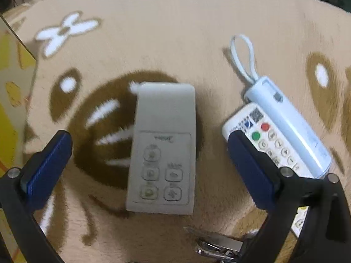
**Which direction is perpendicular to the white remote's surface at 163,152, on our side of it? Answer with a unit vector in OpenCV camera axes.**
[0.01, -0.27, -0.96]

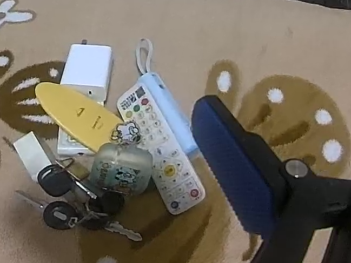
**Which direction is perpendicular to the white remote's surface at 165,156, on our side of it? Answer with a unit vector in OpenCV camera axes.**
[-0.42, -0.08, -0.90]

